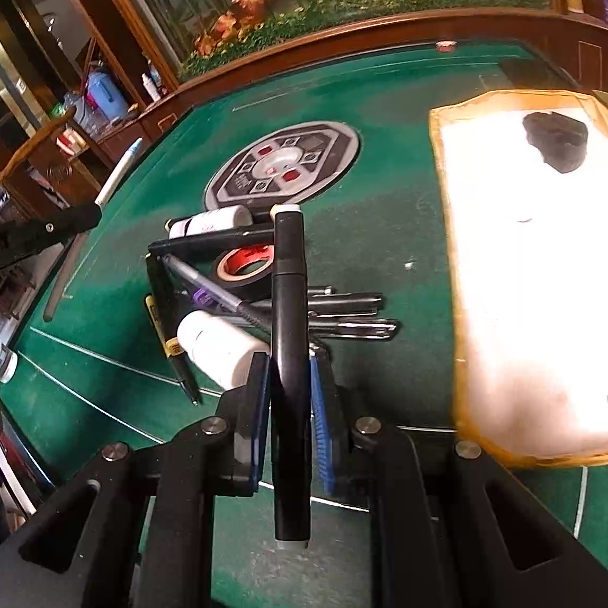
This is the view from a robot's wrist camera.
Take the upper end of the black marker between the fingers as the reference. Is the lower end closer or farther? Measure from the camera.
closer
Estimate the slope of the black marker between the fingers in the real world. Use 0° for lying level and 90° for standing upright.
15 deg
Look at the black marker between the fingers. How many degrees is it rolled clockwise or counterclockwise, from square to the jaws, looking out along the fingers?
1 deg counterclockwise
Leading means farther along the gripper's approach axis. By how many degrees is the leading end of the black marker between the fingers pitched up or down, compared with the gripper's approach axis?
49 deg up
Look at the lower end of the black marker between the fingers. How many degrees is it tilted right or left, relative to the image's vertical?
1 deg right
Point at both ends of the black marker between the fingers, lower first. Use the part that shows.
(292,543) and (289,205)
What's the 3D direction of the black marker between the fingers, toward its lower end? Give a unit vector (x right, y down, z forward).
[0.03, 0.93, -0.36]
